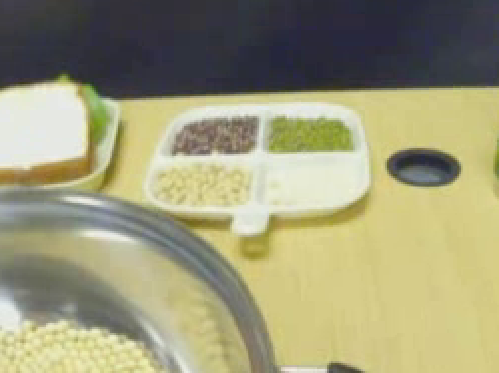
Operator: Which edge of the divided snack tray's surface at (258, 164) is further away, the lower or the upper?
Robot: The upper edge
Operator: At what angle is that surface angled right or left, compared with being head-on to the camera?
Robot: Left by 9°
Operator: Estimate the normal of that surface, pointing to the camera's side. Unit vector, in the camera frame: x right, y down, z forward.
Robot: [-0.09, -0.82, -0.57]
